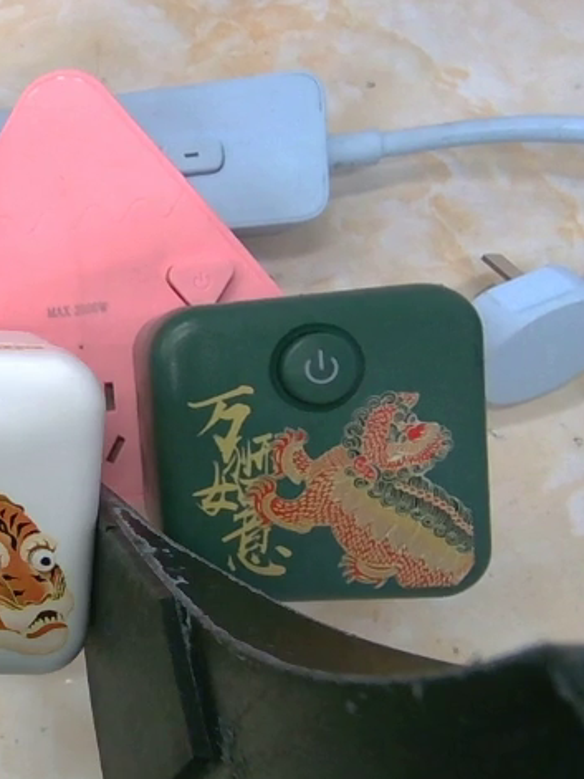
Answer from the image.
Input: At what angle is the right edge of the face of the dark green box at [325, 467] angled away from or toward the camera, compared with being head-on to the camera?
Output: Away from the camera by 17 degrees.
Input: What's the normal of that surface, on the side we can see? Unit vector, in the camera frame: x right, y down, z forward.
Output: (0.25, 0.06, -0.97)
